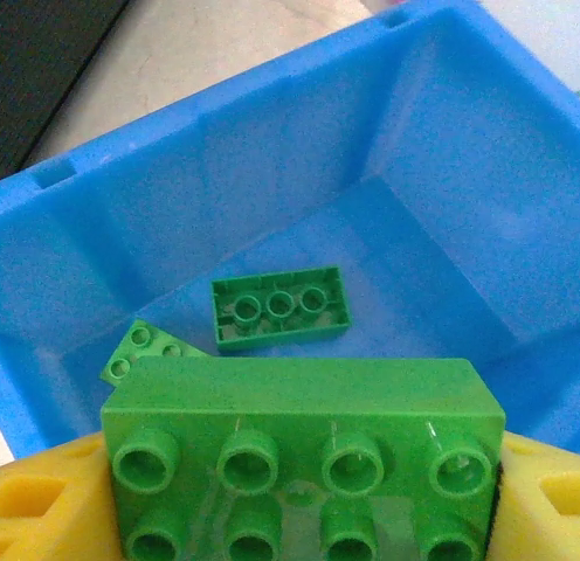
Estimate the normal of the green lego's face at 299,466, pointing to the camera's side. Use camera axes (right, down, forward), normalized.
x=-0.02, y=0.23, z=-0.97
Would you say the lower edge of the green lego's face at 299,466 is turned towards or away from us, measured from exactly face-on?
Away.
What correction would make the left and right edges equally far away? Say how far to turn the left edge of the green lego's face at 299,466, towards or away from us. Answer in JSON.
{"turn": "none", "degrees": 0}
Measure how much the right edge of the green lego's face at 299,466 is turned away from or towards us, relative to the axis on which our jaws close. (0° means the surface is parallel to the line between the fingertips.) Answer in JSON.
{"direction": "none", "degrees": 0}
